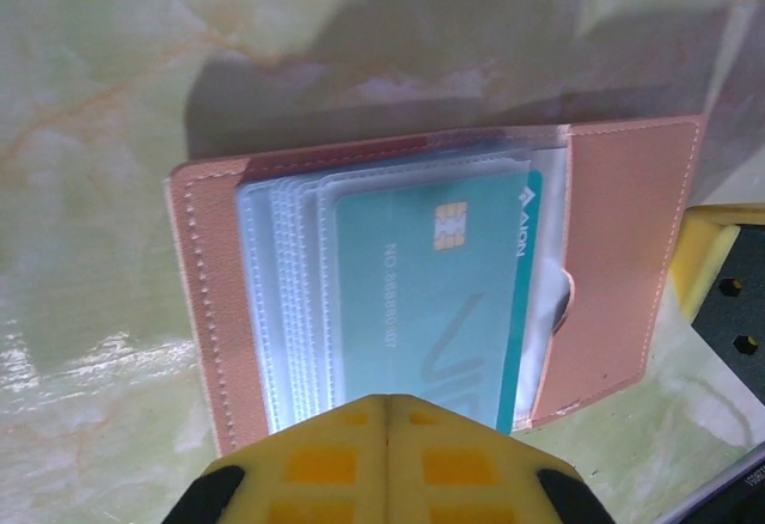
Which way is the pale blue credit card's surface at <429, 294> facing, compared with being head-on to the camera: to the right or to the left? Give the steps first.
Normal (right, down, forward): [0.47, 0.35, -0.81]
Result: Right.
